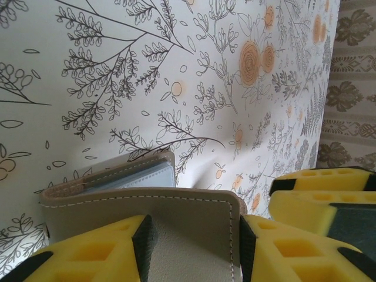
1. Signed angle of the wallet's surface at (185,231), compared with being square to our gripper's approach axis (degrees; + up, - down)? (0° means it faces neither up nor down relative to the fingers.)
13
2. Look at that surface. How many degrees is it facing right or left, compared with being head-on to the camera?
13 degrees left.
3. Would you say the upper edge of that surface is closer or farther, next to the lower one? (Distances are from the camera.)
Closer.
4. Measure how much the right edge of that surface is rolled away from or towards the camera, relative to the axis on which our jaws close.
9 degrees towards the camera.
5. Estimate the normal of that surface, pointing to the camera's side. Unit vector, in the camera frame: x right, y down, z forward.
x=-0.18, y=0.22, z=-0.96
